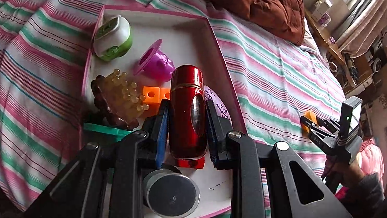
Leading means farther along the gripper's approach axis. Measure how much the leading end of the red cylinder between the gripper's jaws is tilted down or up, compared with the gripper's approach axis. 38° up
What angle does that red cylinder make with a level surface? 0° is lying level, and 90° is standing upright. 1°
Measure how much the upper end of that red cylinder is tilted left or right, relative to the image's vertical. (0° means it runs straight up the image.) 1° right
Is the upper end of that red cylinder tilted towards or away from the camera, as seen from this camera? away from the camera
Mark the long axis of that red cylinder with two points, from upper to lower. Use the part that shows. (187, 65) and (186, 159)
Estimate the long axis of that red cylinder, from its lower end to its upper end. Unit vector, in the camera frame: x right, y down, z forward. (-0.01, -0.94, 0.34)
